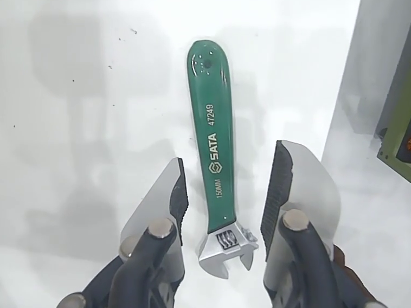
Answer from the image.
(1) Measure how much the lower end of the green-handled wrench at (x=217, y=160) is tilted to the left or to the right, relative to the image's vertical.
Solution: right by 6°
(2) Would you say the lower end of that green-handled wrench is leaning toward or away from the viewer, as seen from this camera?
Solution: away
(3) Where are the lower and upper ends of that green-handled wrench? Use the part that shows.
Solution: (x=229, y=277) and (x=204, y=40)
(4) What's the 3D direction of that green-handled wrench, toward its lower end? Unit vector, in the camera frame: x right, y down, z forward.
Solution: [0.11, 0.92, 0.38]
